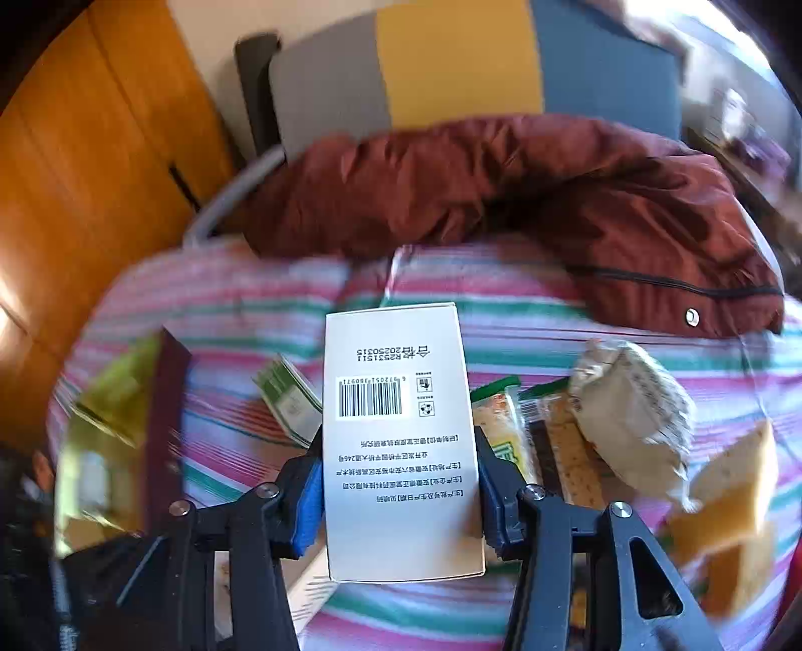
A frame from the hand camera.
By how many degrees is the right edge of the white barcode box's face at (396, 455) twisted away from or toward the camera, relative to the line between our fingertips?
Toward the camera by 3°.
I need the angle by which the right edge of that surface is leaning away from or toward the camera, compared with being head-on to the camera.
Toward the camera by 4°.
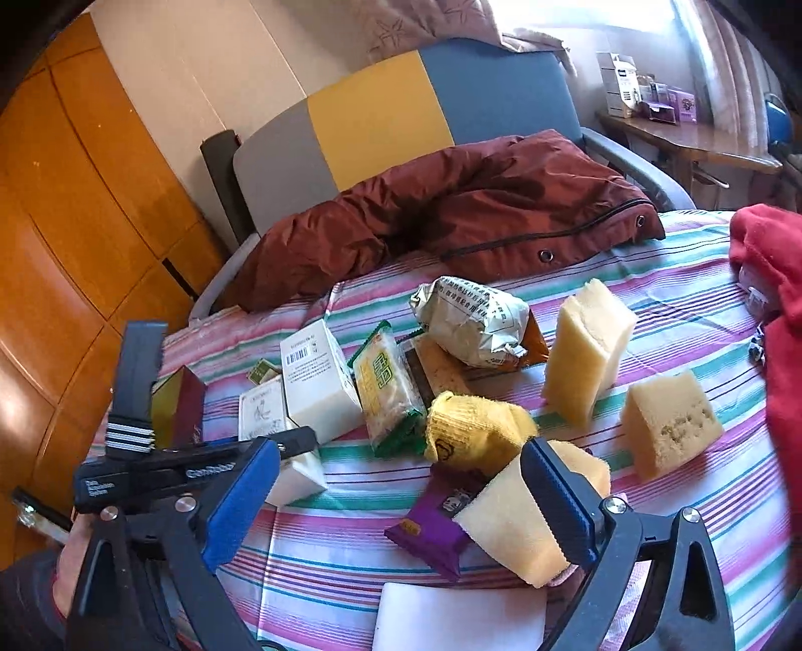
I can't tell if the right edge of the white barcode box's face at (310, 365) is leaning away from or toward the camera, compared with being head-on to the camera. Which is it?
Toward the camera.
